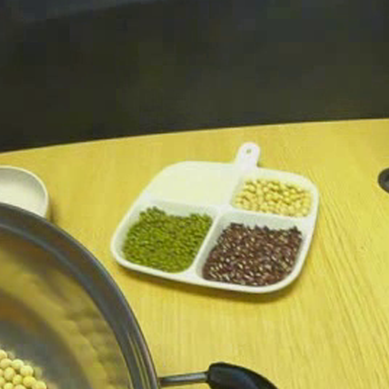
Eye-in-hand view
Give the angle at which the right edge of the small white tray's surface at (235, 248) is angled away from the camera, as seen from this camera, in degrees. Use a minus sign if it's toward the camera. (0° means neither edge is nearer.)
-4
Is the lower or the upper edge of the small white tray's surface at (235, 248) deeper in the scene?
upper
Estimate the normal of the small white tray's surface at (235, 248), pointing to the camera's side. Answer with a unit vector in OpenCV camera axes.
[-0.12, -0.77, -0.62]
